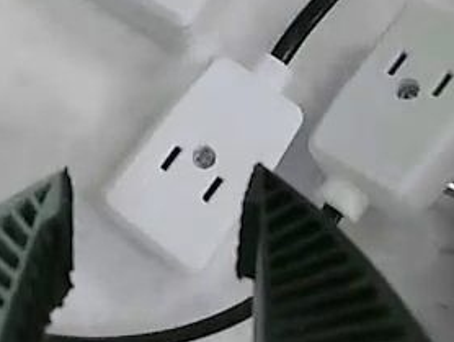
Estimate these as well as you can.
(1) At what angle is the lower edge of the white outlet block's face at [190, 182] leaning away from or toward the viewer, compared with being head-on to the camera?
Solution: 8 degrees toward the viewer
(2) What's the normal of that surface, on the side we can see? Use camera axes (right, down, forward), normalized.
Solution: (0.12, -0.15, -0.98)
